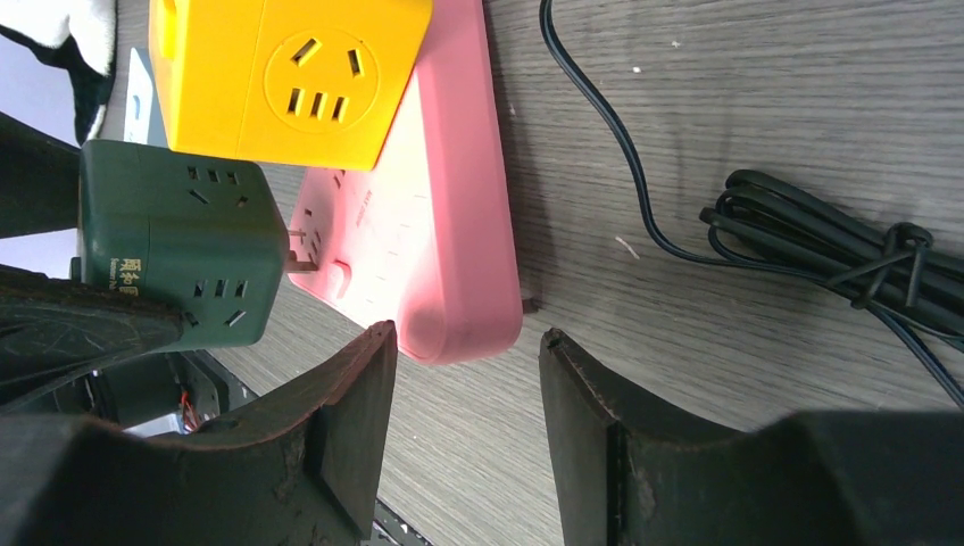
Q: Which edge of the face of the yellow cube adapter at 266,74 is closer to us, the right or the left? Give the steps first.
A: Normal (right, down, forward): (0.43, 0.72, -0.54)
Result: Left.
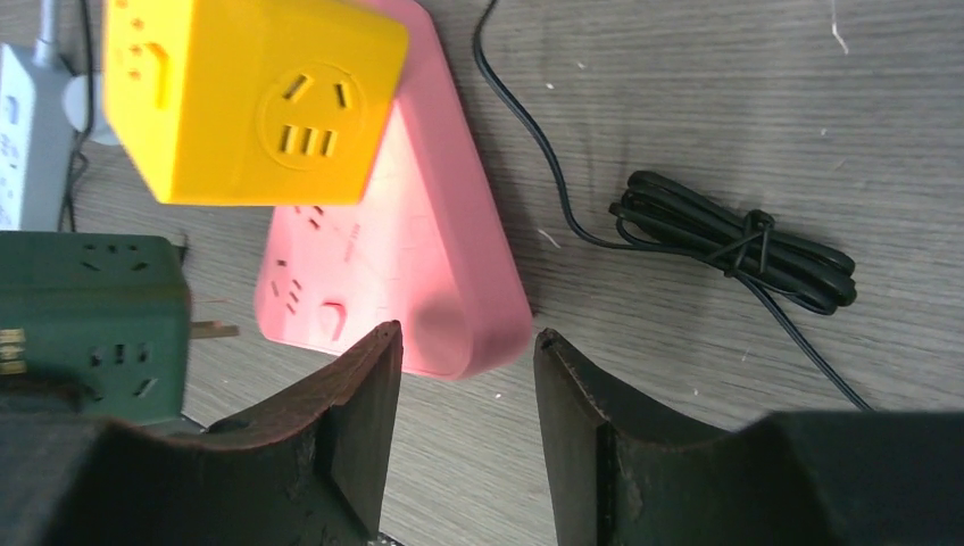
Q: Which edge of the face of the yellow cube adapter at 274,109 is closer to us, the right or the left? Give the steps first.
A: Normal (right, down, forward): (0.62, 0.58, -0.52)
Result: Left.
